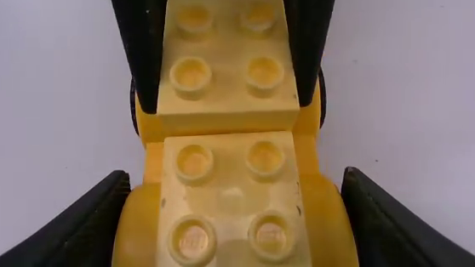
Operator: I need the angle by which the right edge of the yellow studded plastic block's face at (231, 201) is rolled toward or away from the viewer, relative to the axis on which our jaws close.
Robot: toward the viewer by 1°
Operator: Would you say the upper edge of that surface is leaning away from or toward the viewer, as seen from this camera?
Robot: away from the viewer
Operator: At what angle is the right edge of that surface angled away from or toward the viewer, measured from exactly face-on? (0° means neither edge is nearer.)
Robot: toward the viewer by 2°
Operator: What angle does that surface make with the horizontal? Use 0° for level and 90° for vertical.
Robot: 2°
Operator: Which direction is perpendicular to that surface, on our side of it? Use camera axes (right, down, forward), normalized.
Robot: [-0.01, -0.36, -0.93]
